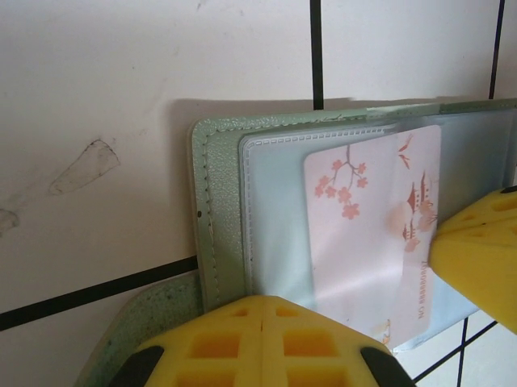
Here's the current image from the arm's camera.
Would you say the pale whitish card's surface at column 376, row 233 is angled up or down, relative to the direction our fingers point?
Up

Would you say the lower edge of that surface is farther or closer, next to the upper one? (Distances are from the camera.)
Farther

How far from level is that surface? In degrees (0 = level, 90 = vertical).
2°

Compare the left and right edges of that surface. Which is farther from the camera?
The right edge

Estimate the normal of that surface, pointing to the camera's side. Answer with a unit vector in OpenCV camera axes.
x=0.47, y=0.18, z=-0.86

